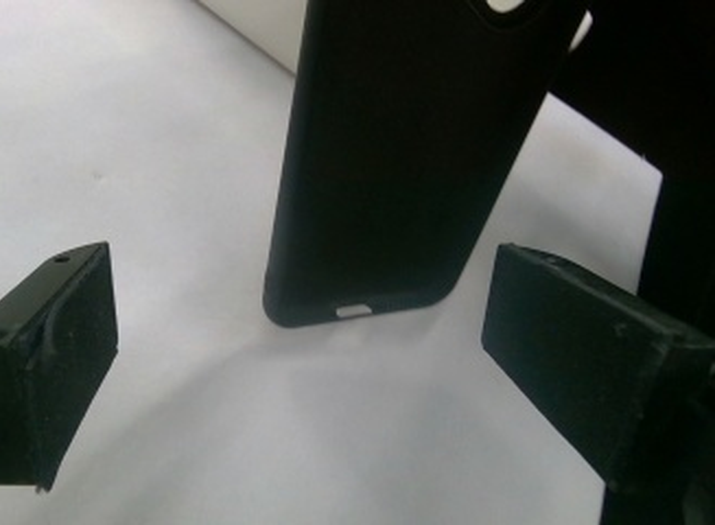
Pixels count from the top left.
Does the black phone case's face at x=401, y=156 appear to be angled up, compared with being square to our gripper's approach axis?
No.
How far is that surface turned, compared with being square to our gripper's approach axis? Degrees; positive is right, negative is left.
16
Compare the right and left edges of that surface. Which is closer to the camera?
Left.
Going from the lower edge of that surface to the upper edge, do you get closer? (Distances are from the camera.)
Yes.
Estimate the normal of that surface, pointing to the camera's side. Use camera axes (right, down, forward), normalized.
[0.43, 0.58, -0.69]
